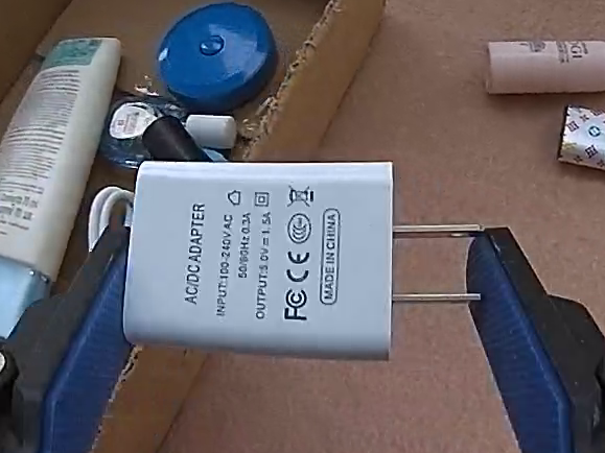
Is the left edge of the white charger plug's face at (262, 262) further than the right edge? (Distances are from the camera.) yes
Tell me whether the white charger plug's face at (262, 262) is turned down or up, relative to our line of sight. up
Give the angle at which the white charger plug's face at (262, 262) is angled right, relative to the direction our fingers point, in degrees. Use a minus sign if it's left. -7
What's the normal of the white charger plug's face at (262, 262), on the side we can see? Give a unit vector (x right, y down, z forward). x=-0.10, y=-0.20, z=-0.97
